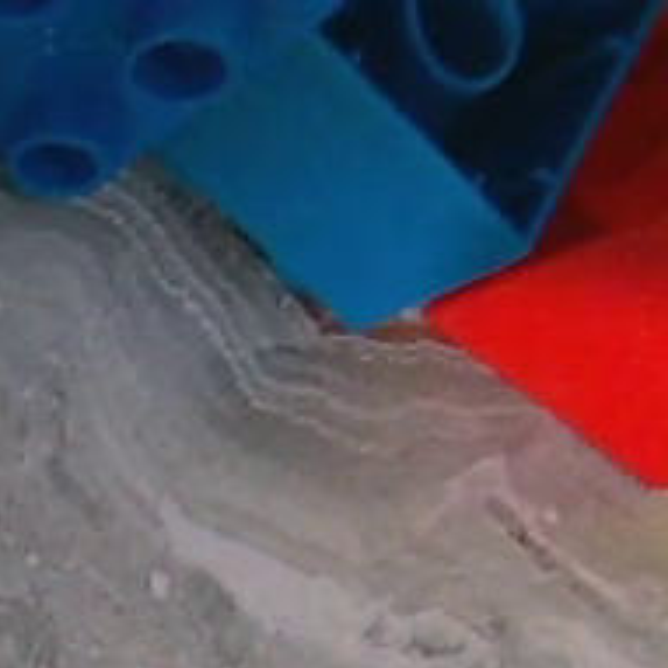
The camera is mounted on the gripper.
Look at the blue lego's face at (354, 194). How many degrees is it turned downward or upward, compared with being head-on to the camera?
44 deg downward

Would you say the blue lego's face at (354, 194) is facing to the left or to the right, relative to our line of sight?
To the left

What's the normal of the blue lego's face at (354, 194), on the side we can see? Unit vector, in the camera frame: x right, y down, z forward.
[-0.31, 0.71, -0.64]

